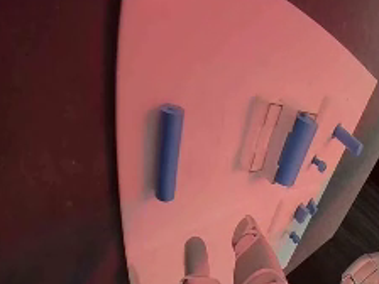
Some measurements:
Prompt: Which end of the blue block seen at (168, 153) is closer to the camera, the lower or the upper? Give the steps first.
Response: Ends: lower (165, 200); upper (173, 105)
Axis, upper to lower (right, down, forward): x=-0.15, y=0.90, z=0.40
Result: The upper end

